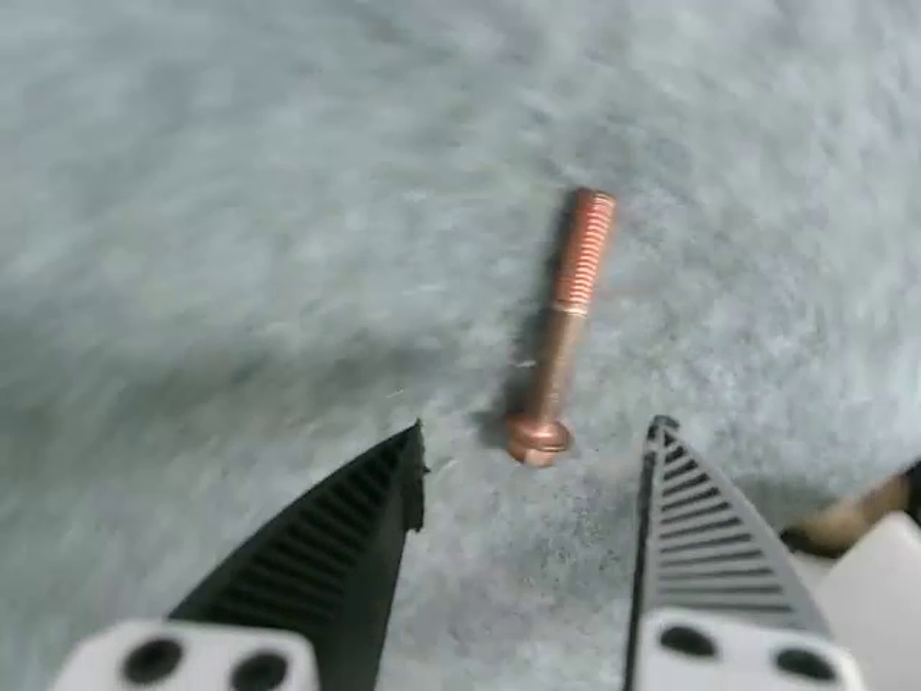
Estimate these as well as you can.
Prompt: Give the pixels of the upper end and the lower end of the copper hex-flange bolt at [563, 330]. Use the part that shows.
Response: [601, 191] and [527, 464]

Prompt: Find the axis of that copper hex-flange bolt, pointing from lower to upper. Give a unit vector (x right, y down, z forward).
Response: (0.18, -0.89, -0.41)

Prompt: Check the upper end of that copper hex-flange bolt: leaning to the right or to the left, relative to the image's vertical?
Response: Right

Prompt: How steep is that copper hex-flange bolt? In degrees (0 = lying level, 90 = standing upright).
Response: 1°

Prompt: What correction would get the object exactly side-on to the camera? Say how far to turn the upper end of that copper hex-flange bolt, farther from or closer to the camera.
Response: Turn it 22° farther from the camera

